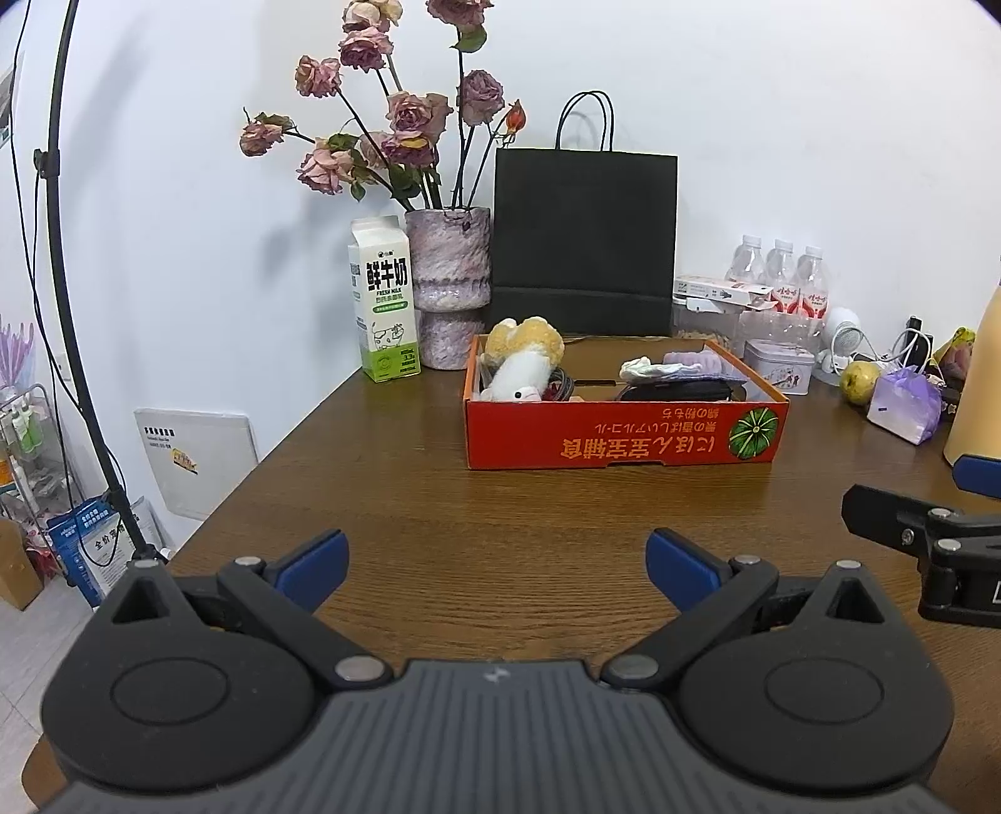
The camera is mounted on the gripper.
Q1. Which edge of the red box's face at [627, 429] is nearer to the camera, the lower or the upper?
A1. The upper edge

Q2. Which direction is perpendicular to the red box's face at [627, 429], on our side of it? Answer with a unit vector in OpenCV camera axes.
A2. [0.01, 0.46, -0.89]

